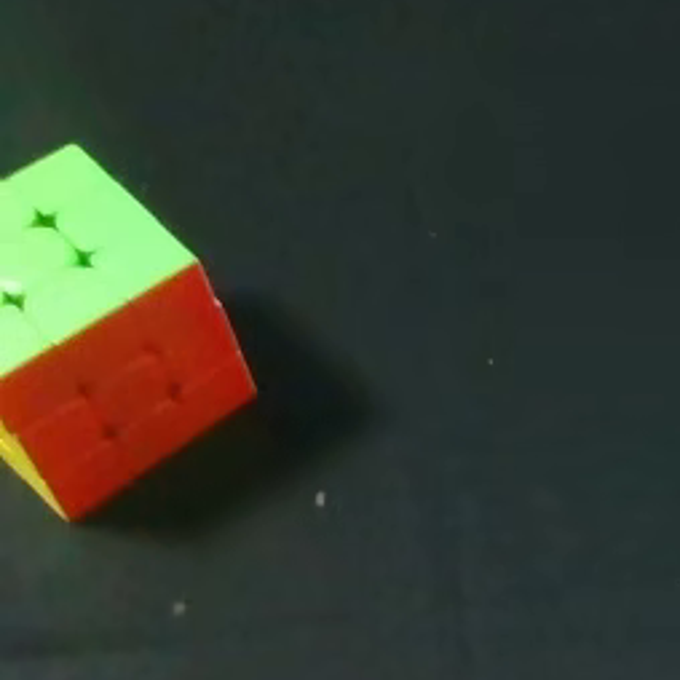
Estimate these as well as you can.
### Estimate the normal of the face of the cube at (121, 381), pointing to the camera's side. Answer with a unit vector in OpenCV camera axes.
[0.59, 0.49, -0.64]

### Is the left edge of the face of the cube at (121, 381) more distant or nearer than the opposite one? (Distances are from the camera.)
nearer

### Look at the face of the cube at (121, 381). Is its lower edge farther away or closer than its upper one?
farther away

